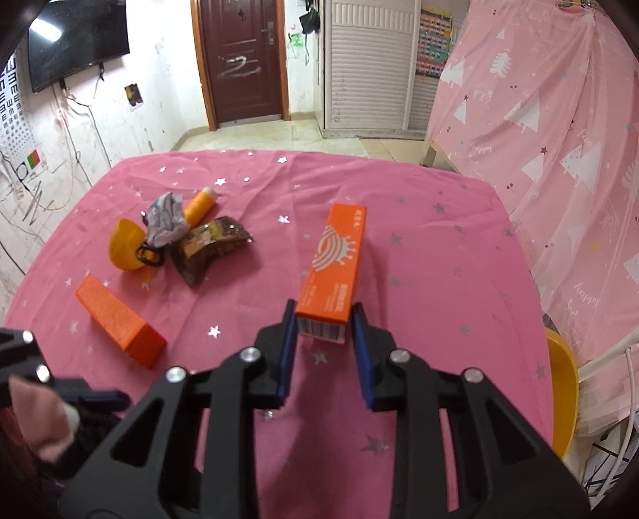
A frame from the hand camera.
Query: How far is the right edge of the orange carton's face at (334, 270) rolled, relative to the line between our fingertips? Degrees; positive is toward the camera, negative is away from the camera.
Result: 1
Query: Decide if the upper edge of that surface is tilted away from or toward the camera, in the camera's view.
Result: away from the camera
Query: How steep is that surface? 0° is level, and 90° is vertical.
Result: 4 degrees
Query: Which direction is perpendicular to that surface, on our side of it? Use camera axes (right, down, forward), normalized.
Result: (-0.03, -0.68, -0.73)
